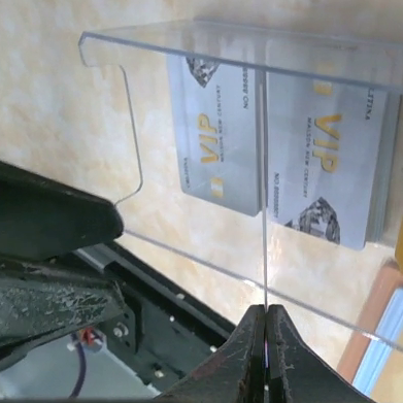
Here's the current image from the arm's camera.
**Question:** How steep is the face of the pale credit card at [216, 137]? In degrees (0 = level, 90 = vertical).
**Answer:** 1 degree

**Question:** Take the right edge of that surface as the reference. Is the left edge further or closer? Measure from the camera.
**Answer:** further

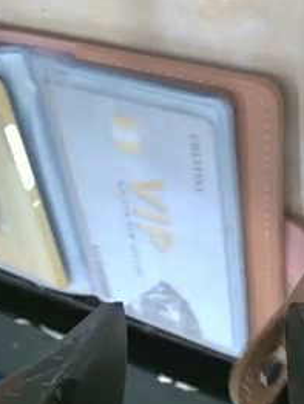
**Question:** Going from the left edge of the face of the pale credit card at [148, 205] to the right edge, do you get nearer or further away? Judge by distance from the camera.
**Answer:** nearer

